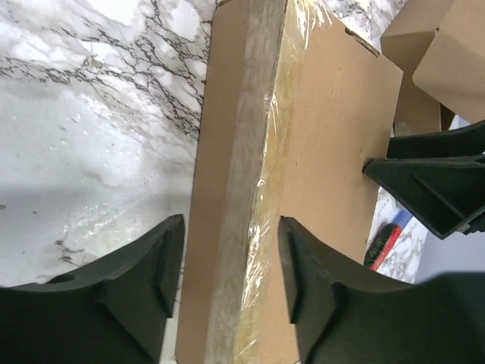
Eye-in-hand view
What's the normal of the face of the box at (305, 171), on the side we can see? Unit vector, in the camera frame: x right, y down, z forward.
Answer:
x=0.69, y=0.19, z=-0.70
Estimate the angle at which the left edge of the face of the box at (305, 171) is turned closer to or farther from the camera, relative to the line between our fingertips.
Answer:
Closer to the camera by 44°.
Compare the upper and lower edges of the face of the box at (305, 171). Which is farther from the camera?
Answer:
The lower edge.
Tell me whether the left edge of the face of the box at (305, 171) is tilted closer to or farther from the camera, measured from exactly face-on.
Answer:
Closer to the camera.
